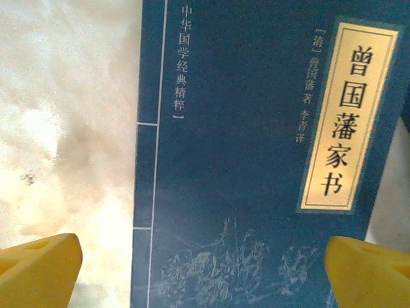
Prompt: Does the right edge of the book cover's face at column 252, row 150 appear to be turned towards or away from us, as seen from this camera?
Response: away from us

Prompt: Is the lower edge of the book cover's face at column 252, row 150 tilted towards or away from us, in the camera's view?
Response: away from us

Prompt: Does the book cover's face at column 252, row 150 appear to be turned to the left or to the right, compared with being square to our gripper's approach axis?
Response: to the right

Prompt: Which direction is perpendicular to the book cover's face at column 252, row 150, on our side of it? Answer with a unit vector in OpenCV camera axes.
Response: [0.20, 0.24, -0.95]

